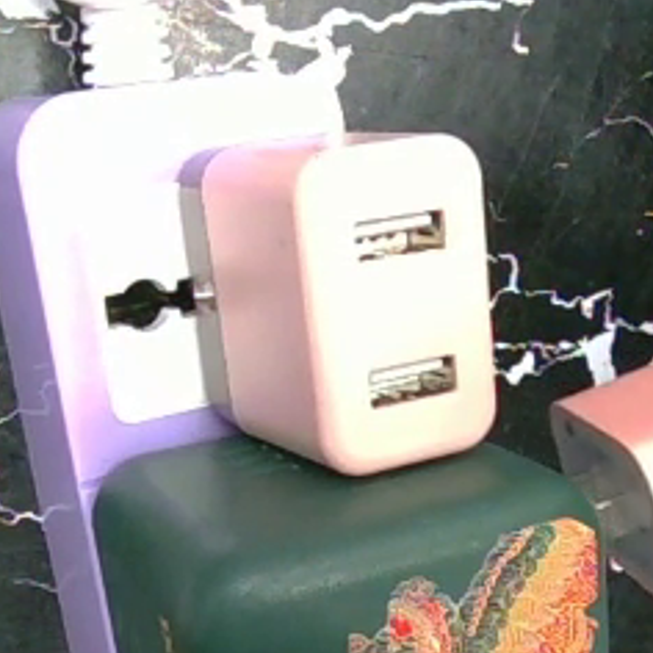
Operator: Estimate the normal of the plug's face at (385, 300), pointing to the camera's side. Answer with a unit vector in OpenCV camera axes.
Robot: (0.41, 0.09, -0.91)
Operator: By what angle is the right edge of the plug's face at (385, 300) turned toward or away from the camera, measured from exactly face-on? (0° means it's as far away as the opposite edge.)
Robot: Away from the camera by 27 deg.
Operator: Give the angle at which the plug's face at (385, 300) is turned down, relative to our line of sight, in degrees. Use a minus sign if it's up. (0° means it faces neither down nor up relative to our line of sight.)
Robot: 5
